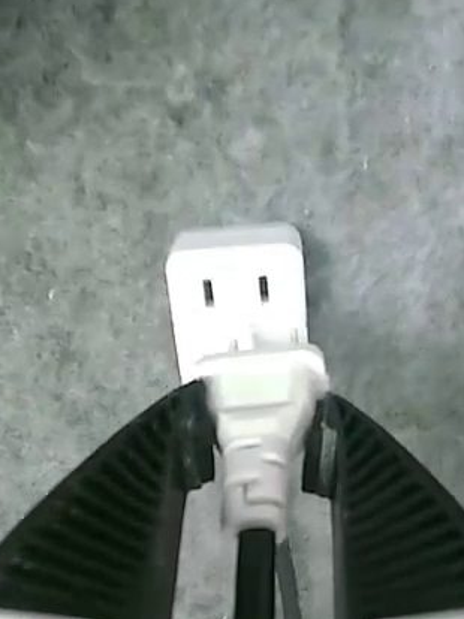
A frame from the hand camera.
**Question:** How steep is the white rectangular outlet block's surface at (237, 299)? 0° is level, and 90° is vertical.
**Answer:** 9°

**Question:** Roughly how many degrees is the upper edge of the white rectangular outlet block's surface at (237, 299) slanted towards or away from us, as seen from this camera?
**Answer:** Towards by 15°

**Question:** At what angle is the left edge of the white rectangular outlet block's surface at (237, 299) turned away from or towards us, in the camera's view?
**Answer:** Away by 5°

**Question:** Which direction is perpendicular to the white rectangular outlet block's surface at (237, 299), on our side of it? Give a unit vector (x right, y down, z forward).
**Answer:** (-0.10, 0.27, -0.96)

